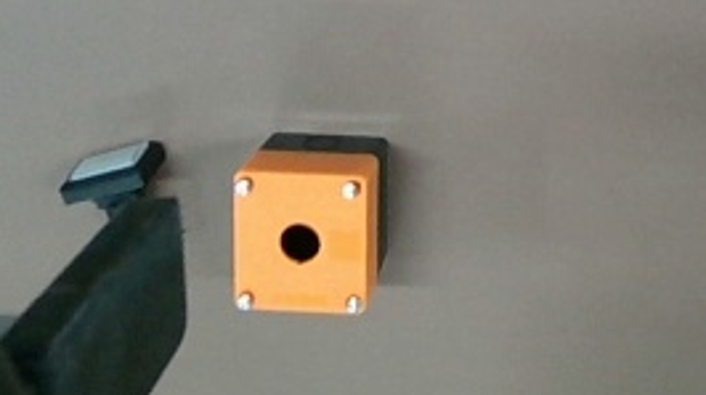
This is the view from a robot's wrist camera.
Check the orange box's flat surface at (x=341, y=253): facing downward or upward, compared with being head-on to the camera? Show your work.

Normal (right, down, forward): x=-0.21, y=0.38, z=-0.90
Result: Downward

